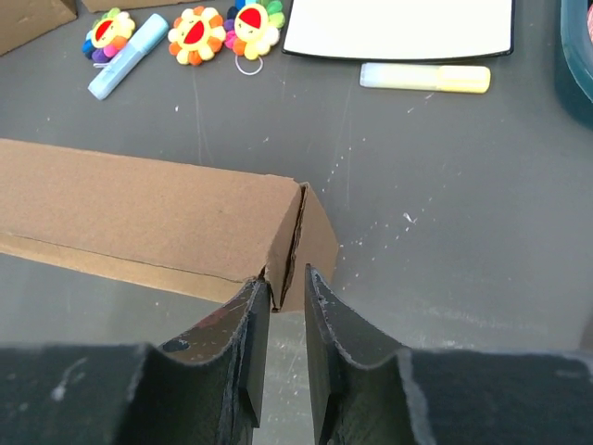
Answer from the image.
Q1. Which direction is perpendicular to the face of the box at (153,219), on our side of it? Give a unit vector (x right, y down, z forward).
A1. [-0.12, -0.53, -0.84]

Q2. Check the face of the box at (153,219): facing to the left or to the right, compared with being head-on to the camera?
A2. Left

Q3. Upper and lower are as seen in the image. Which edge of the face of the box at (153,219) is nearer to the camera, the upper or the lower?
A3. Lower

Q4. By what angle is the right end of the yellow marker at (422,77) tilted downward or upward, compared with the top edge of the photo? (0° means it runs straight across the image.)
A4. Down by 3°

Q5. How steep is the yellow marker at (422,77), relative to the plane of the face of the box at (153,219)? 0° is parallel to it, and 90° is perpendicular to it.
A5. 2°

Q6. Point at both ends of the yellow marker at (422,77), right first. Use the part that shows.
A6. (490,81) and (360,74)

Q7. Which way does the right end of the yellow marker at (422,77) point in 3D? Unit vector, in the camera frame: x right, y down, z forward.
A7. [0.95, 0.15, -0.27]

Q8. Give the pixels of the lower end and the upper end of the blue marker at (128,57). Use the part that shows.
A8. (93,95) and (164,19)

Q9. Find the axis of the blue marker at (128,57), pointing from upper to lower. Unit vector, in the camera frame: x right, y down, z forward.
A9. [-0.69, 0.73, 0.02]

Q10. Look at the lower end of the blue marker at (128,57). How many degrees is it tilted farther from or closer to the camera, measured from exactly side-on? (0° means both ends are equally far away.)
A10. 0°

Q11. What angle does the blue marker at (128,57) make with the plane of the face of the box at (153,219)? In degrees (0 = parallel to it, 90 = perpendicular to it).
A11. 19°

